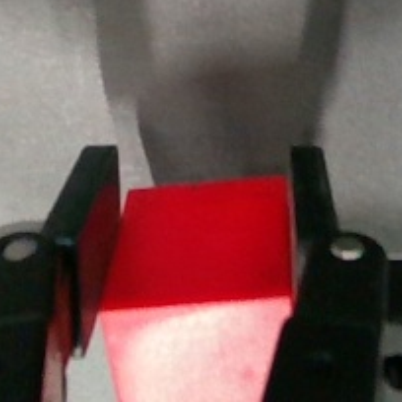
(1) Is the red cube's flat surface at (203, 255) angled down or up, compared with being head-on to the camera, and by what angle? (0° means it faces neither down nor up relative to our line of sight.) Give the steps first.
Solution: Normal (right, down, forward): (-0.06, -0.74, -0.68)
Result: Up by 44°
